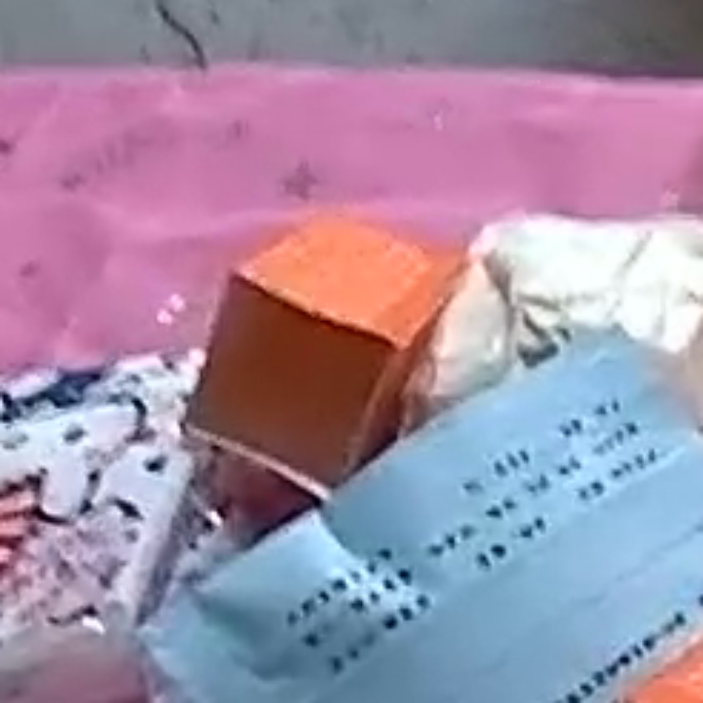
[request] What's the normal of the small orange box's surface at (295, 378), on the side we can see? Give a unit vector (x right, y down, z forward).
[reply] [-0.29, 0.12, -0.95]
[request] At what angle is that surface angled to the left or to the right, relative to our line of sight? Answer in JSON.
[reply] {"direction": "left", "degrees": 19}
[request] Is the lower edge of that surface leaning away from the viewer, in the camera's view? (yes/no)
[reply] Yes.
